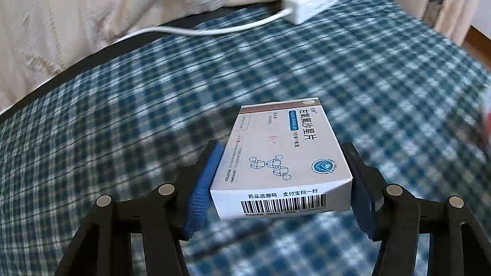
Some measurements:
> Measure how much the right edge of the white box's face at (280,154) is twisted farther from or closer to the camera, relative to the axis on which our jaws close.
6 degrees closer
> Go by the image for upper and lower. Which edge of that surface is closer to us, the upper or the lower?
lower
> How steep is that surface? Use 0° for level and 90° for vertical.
29 degrees
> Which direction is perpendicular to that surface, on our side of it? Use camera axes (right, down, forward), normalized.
(-0.15, -0.86, -0.49)
